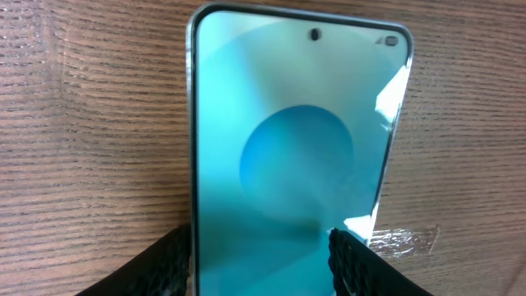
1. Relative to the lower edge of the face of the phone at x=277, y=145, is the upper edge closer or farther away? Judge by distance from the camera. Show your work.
Normal (right, down, forward): [0.24, 0.31, -0.92]
Result: closer
